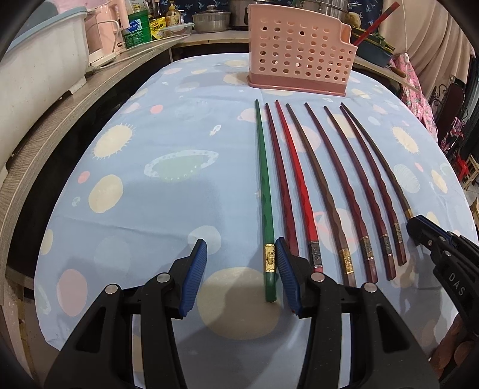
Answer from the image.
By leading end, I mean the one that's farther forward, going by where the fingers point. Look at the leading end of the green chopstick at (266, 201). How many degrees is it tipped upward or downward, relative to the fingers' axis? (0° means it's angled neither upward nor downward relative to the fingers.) 41 deg up
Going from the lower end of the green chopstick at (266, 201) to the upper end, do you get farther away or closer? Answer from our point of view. farther away
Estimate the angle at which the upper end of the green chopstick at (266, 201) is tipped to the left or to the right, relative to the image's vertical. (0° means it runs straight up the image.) 4 deg left
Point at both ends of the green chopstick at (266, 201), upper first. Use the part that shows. (256, 99) and (270, 302)
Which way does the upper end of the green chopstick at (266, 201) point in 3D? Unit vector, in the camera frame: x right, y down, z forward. (0.02, -0.83, 0.55)
